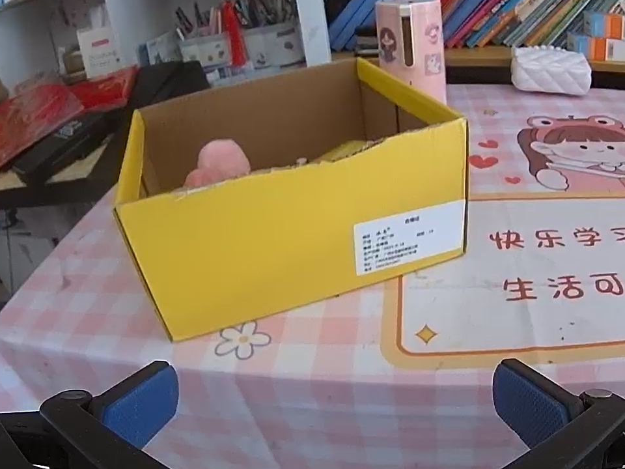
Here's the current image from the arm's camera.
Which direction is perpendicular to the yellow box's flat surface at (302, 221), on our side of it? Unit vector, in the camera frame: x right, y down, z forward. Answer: x=0.28, y=0.50, z=-0.82
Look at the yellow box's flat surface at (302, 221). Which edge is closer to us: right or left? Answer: the left edge
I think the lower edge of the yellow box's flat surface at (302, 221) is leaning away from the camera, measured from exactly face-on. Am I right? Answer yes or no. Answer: yes
